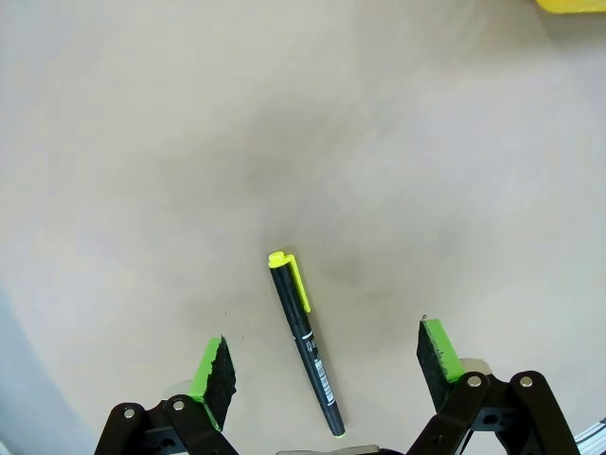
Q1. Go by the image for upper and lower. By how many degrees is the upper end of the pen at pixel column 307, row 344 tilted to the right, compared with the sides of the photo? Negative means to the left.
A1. -18

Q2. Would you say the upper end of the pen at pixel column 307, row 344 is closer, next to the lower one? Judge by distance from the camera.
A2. Yes

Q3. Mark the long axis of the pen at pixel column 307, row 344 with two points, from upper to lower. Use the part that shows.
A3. column 278, row 250 and column 337, row 437

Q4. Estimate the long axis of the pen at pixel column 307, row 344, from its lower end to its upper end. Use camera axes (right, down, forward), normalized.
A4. [-0.26, -0.95, -0.20]

